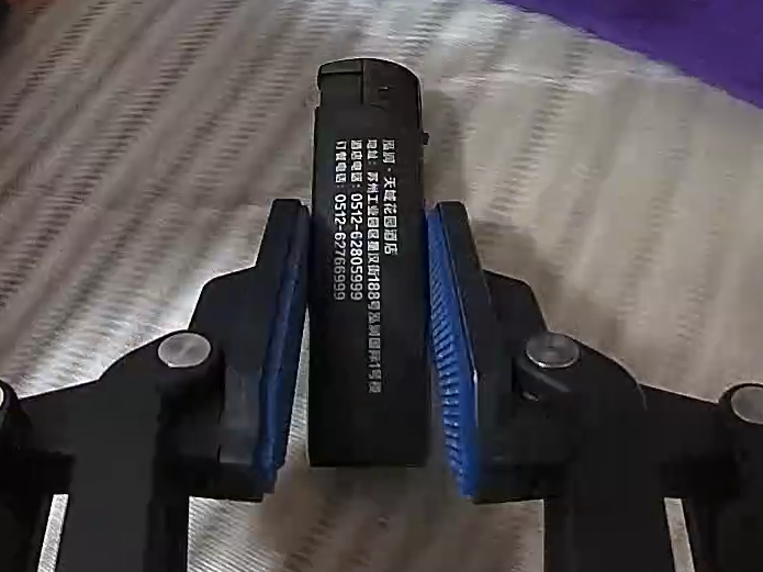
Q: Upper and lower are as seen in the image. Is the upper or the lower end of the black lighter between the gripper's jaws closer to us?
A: the lower end
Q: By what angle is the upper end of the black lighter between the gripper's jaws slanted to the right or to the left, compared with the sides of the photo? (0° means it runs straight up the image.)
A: 1 degree to the left
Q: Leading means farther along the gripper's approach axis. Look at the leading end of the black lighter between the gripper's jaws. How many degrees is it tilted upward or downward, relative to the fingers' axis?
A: 38 degrees upward
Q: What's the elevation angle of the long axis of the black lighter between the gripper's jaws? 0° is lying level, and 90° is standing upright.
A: 3 degrees
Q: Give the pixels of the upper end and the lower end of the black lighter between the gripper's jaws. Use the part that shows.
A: (364, 60) and (370, 467)
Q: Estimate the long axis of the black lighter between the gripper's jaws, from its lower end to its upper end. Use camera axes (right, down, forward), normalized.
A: (-0.02, -0.96, 0.29)
